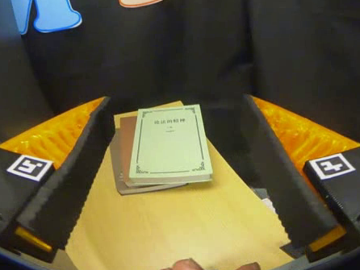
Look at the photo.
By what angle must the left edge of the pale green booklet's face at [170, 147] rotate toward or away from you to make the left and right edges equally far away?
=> turn it toward me by 13 degrees
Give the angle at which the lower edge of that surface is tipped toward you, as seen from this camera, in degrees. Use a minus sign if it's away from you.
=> 34
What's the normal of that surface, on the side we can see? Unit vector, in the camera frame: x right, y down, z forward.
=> (-0.17, -0.59, -0.79)
